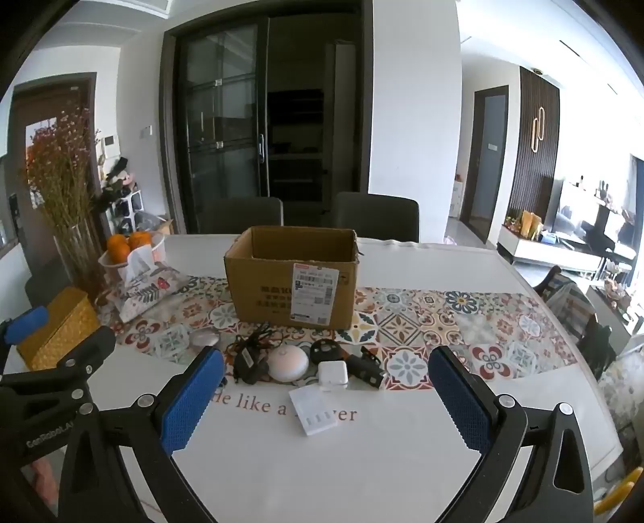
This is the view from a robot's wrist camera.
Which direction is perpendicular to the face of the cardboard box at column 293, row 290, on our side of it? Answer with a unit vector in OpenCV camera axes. (-0.10, 0.50, -0.86)
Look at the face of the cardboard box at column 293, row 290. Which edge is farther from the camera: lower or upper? The lower edge.
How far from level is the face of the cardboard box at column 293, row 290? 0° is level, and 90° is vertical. 89 deg.
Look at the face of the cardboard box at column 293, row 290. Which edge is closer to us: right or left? The right edge.
